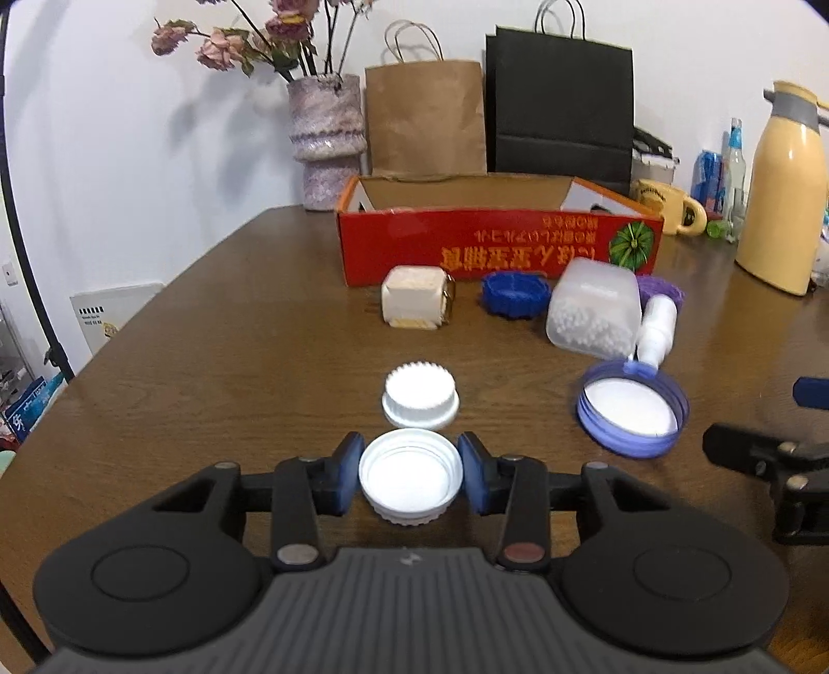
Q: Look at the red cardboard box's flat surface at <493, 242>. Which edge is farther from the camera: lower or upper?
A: lower
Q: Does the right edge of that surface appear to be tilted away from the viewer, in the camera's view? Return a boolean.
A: true
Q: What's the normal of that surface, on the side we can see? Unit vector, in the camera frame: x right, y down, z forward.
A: (0.08, 0.57, -0.82)
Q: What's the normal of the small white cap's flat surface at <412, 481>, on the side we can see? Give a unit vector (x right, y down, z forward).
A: (0.05, -0.75, -0.66)
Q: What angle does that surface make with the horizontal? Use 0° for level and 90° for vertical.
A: 10 deg
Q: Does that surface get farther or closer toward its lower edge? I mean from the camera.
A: closer
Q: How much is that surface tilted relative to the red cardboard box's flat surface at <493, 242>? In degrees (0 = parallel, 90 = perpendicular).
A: 84 deg
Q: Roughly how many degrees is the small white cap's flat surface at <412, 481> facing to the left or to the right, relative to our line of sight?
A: 3 deg right
